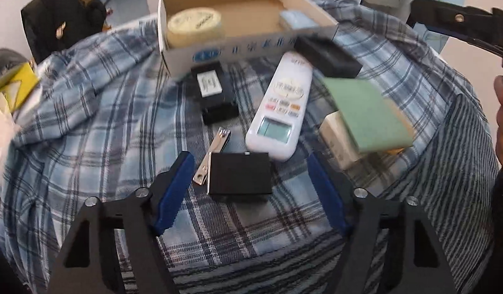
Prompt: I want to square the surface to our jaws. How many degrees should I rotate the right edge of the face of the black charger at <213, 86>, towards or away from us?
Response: turn it towards us by 2°

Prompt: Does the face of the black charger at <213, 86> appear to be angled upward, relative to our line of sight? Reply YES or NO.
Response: YES

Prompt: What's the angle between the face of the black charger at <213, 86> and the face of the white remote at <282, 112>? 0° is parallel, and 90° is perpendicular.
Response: 1°

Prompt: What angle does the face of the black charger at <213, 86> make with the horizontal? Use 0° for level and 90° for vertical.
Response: 1°

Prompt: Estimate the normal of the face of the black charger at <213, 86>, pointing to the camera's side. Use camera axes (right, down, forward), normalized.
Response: [0.05, -0.47, -0.88]

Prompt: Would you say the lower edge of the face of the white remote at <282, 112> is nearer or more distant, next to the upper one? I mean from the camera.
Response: nearer

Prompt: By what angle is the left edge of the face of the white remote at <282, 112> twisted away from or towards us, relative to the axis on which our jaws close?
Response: towards by 2°

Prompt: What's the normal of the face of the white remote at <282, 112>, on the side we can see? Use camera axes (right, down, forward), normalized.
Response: [0.05, -0.48, -0.88]

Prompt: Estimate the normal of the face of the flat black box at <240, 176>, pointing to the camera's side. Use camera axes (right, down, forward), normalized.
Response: [0.04, -0.45, -0.89]

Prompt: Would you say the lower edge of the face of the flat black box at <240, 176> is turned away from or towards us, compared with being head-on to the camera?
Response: towards

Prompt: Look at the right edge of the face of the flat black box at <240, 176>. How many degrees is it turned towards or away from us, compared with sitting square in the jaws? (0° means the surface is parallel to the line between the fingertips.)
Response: away by 1°

